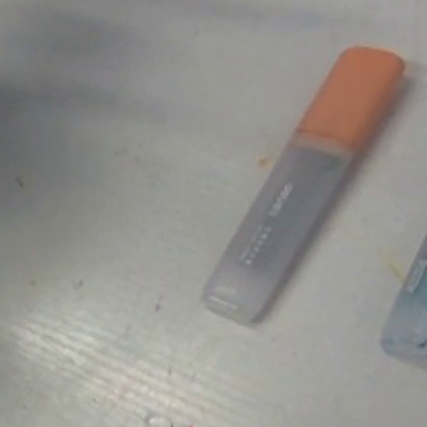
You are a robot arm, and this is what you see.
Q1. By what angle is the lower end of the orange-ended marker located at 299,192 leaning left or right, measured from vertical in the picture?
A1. Left by 30 degrees.

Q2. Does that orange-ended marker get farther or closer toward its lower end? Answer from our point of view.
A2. Closer.

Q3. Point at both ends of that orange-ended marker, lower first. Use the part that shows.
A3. 227,317 and 382,50

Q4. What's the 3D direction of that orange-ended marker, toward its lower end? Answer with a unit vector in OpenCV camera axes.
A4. [-0.43, 0.88, -0.21]

